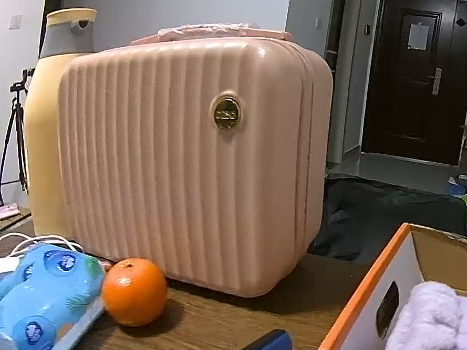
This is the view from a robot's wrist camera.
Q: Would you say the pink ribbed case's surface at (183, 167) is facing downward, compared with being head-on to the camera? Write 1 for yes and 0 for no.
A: 1
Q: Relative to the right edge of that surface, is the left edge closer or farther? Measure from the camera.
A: Farther.
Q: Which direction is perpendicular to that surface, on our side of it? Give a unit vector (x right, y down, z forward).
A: x=-0.50, y=0.23, z=-0.84
